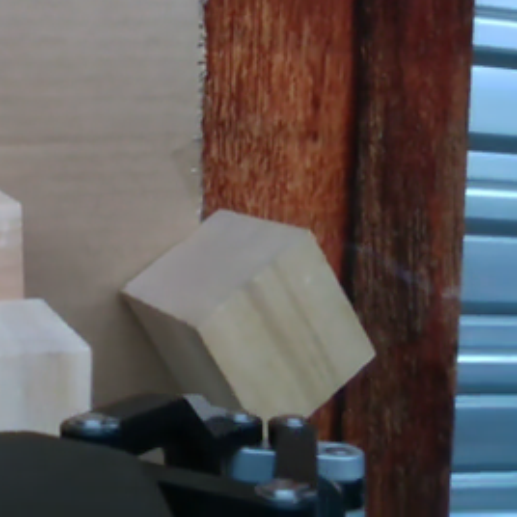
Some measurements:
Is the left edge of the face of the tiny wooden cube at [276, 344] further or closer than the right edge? closer
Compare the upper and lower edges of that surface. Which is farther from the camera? lower
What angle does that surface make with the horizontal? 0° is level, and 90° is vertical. 5°
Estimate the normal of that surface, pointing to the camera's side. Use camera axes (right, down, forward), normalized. x=0.56, y=0.18, z=-0.81
